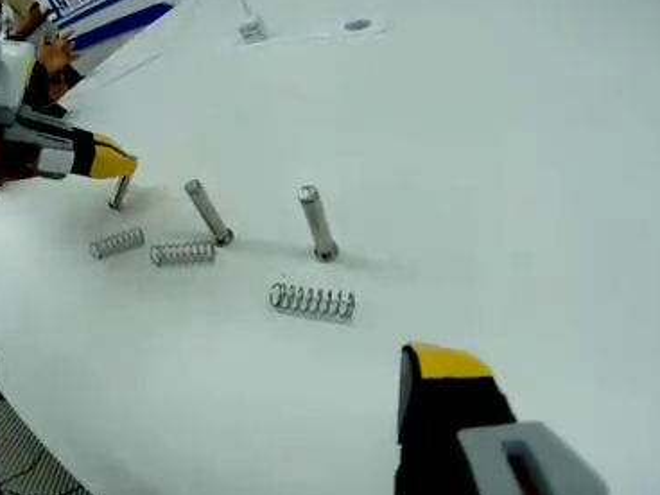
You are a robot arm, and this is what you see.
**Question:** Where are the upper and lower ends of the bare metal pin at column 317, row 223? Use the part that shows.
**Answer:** column 305, row 185 and column 329, row 261

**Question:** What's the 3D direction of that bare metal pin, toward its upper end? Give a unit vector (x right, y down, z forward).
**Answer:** (-0.19, -0.60, -0.78)

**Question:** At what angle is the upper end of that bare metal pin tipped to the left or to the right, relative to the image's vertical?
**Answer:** 18 deg to the left

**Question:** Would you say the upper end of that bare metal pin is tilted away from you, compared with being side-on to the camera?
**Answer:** No

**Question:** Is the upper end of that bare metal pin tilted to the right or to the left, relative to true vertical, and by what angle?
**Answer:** 0 deg

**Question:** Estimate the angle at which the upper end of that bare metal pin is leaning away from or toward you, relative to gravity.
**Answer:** 0 deg

